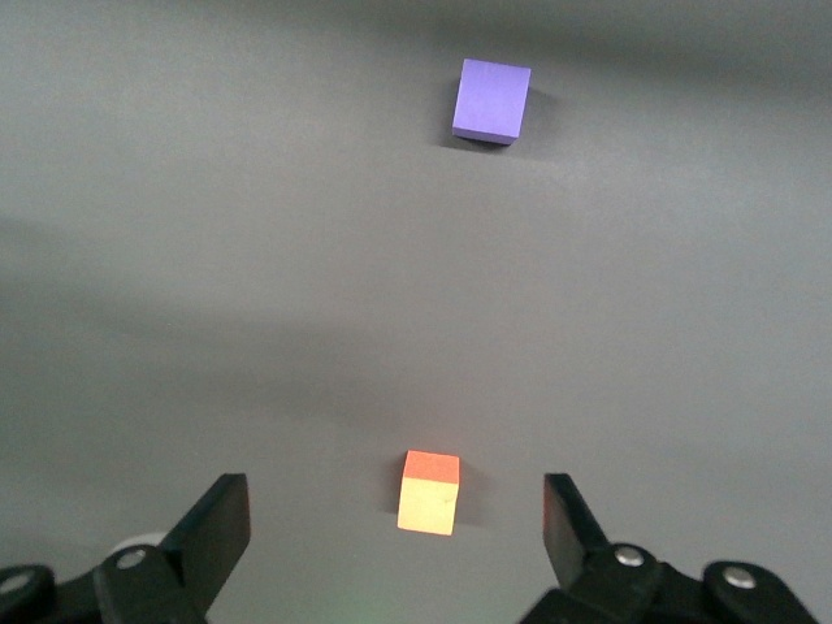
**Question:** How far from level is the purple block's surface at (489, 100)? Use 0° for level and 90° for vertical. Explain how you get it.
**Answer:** Normal (right, down, forward): [-0.11, 0.31, -0.94]
Up: [-0.08, 0.20, -0.98]
Result: 7°

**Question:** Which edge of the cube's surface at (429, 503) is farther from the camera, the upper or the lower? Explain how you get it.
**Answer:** Normal (right, down, forward): [-0.05, 0.21, -0.98]
Result: the lower edge

